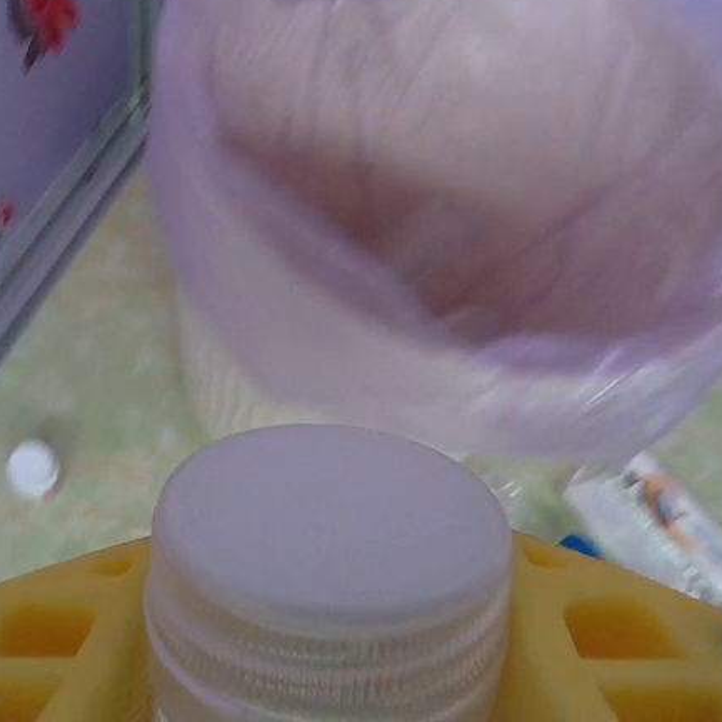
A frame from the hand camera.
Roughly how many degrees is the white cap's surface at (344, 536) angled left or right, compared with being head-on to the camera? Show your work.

Normal (right, down, forward): (0.08, -0.91, -0.42)
Result: 6° right.

